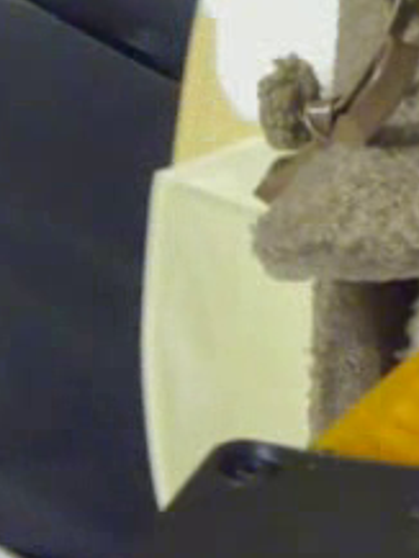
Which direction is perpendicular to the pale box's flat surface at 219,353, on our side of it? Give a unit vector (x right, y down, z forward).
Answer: x=0.57, y=-0.19, z=-0.80
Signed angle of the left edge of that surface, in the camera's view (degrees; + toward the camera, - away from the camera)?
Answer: 35
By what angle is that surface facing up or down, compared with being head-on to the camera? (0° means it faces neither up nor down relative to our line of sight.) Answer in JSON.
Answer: {"direction": "up", "degrees": 9}
